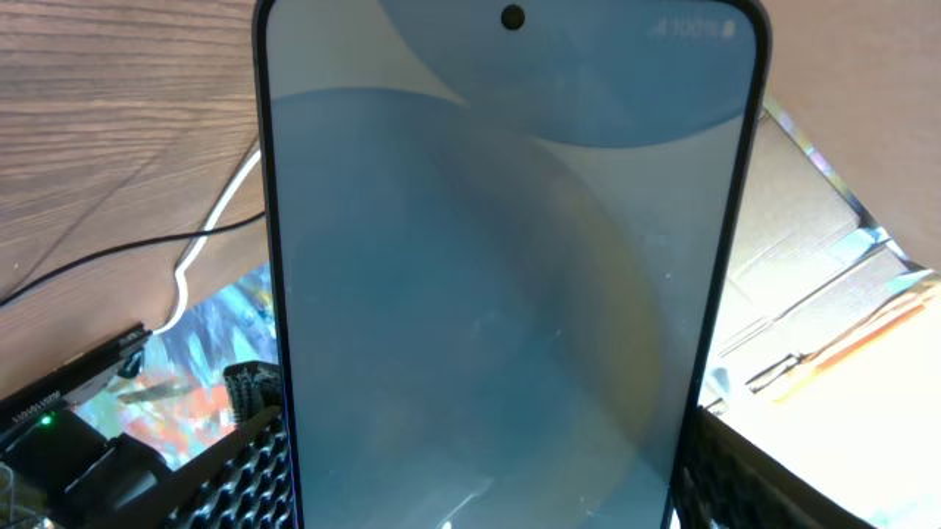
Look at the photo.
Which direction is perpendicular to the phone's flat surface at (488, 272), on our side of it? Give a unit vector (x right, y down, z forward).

x=-0.03, y=0.29, z=-0.96

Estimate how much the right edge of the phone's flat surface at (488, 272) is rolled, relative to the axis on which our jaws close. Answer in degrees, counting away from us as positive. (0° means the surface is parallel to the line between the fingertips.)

-1

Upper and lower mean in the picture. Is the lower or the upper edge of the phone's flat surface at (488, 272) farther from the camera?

Lower.

